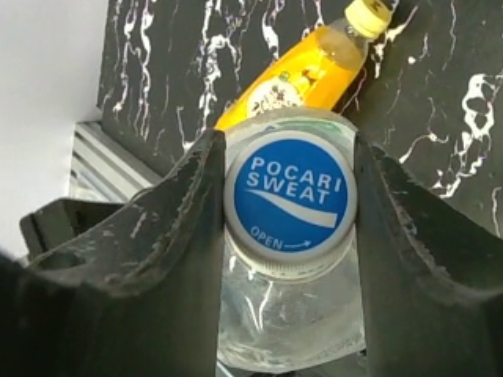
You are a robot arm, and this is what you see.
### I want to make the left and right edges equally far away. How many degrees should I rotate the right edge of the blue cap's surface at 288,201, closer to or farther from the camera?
Turn it 5 degrees closer to the camera.

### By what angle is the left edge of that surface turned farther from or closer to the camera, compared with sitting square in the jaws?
7 degrees closer.

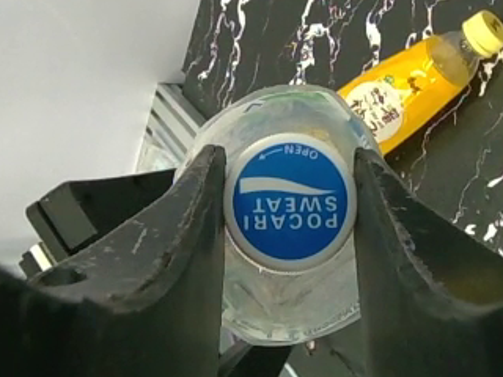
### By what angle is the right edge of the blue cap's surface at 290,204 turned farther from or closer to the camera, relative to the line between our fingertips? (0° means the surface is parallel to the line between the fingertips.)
2 degrees farther.

